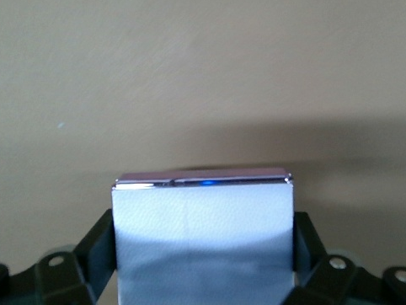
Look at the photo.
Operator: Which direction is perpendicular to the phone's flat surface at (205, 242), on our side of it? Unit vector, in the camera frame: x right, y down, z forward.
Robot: [-0.06, 0.18, -0.98]
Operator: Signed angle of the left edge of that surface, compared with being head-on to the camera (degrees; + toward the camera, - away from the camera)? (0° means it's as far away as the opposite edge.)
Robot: -3
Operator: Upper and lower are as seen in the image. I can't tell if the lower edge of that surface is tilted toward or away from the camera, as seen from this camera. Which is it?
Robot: Away
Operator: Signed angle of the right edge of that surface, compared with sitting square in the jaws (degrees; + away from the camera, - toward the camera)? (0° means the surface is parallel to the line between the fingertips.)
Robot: 1
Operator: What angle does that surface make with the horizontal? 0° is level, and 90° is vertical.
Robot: 5 degrees
